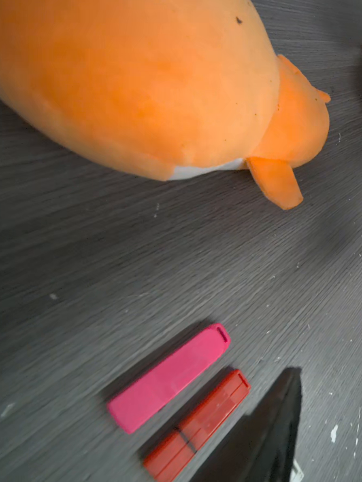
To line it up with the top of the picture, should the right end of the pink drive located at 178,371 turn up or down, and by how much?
turn it 39 degrees down
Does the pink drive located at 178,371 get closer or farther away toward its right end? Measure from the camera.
farther away
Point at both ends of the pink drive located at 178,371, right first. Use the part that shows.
226,332 and 116,422
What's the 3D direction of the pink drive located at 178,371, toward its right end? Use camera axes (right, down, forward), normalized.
[0.84, -0.43, 0.33]
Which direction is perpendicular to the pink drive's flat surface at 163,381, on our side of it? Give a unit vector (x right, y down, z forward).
[0.27, -0.21, -0.94]
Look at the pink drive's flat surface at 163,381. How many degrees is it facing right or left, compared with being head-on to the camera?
14 degrees right
